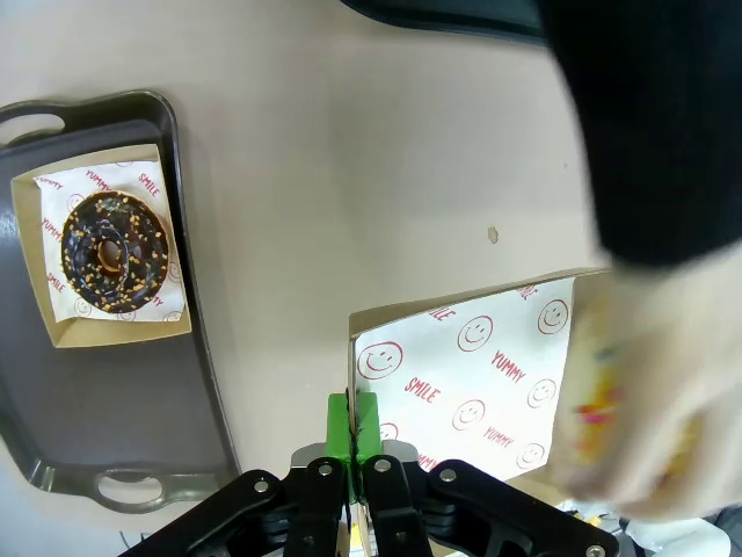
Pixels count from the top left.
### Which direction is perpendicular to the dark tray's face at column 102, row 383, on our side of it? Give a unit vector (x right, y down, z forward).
(0.19, 0.34, -0.92)

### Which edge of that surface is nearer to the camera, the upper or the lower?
The upper edge

